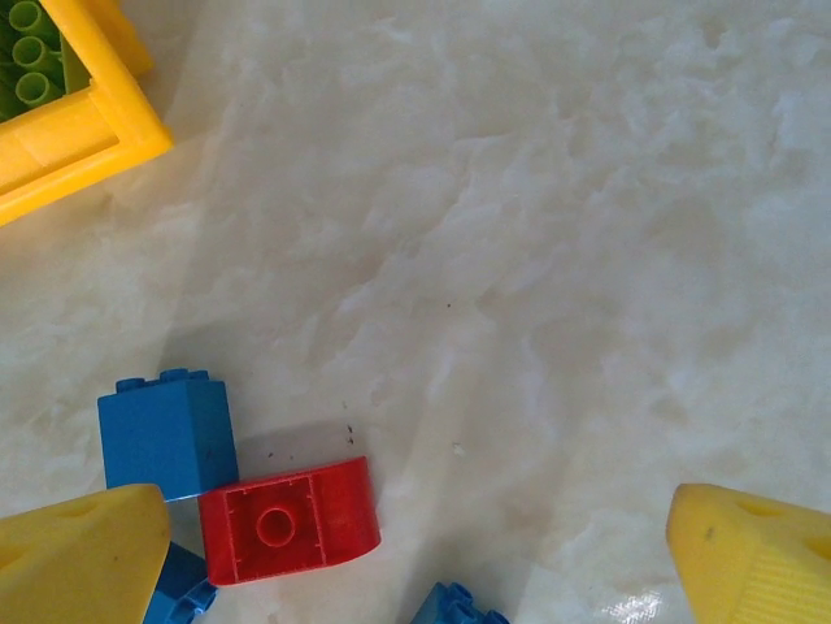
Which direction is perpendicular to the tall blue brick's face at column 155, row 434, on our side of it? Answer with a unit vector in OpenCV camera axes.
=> [-0.05, -0.17, -0.98]
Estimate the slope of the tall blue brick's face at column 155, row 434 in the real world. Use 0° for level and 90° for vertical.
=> 1°
